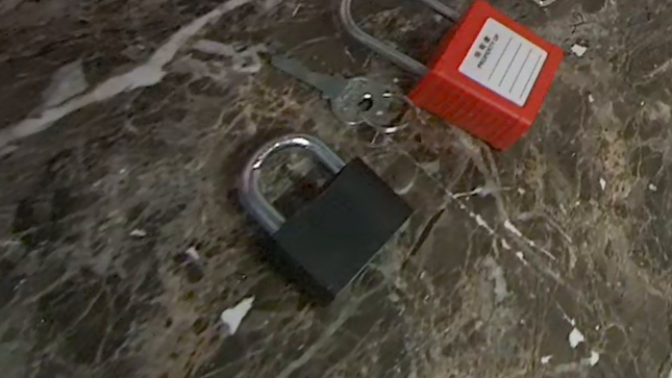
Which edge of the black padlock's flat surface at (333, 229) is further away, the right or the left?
right
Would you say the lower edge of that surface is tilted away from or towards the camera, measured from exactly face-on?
towards
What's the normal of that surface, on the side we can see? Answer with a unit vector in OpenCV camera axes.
[0.38, -0.35, -0.86]
